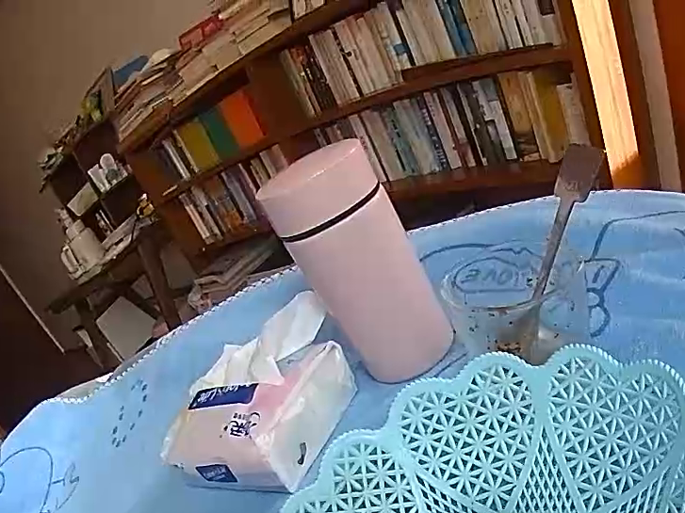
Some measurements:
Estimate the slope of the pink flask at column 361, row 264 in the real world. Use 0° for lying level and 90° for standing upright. 88 degrees
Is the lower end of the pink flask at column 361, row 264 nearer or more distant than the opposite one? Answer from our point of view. more distant
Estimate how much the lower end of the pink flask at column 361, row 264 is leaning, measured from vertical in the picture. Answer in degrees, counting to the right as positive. 29
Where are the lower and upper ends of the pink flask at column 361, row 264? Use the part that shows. column 422, row 372 and column 301, row 157
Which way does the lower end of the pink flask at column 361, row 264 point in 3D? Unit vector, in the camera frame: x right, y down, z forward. (0.47, 0.79, 0.39)
